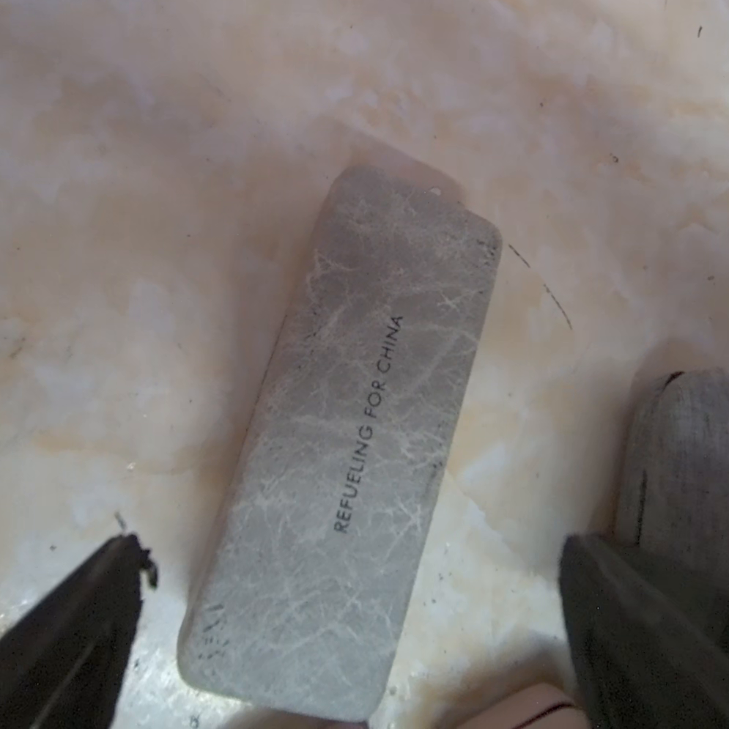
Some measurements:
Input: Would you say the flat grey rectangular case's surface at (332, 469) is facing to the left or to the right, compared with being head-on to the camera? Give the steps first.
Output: Normal (right, down, forward): x=0.31, y=0.04, z=-0.95
Result: Right.
